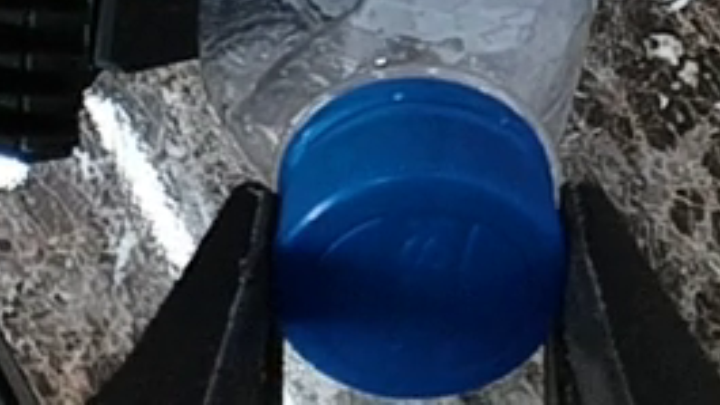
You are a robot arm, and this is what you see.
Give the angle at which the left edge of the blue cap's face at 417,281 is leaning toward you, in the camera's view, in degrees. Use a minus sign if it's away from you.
0
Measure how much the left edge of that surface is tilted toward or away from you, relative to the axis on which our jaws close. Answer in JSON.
{"direction": "none", "degrees": 0}
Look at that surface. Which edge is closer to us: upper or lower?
the upper edge
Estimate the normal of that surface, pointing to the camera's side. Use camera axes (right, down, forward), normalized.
x=-0.06, y=0.47, z=-0.88
